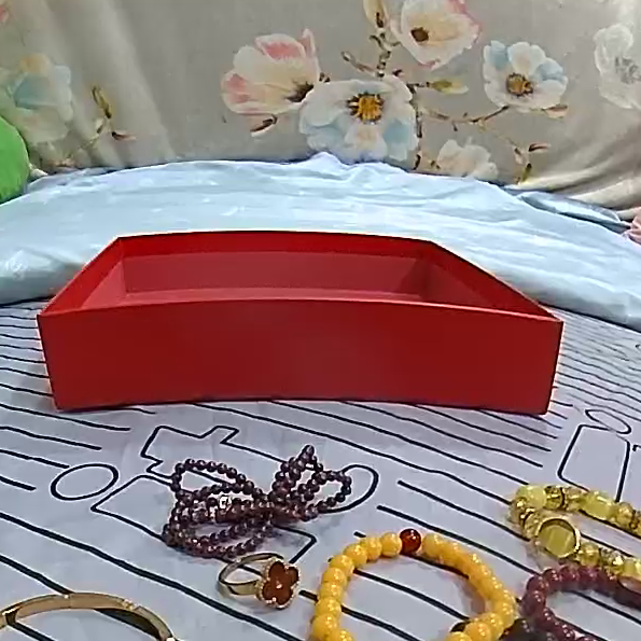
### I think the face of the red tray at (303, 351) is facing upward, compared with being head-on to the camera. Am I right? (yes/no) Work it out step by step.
Normal (right, down, forward): x=0.13, y=0.30, z=-0.94
Result: no

